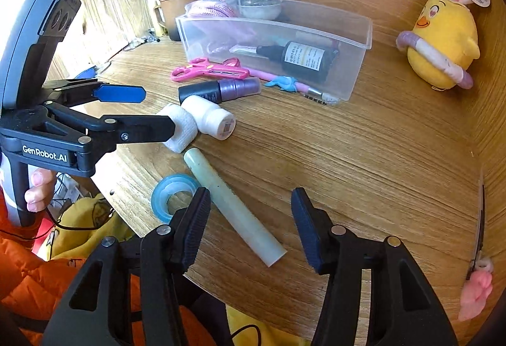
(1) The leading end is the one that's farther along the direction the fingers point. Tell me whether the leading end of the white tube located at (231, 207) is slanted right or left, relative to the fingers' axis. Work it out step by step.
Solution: Ends: upper (187, 150); lower (278, 260)
Axis, lower to upper (right, down, forward): (-0.63, -0.63, 0.45)
Fingers: (-0.02, -0.39, 0.92)
Result: Left.
